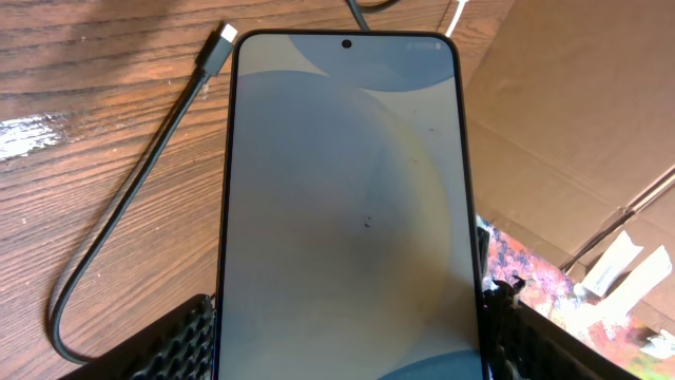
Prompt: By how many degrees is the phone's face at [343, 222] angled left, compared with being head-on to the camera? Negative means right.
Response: -3

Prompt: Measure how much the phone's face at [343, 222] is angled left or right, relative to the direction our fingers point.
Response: Right by 2 deg.

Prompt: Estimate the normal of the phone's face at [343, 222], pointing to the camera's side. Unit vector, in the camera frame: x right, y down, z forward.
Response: [0.03, -0.15, -0.99]

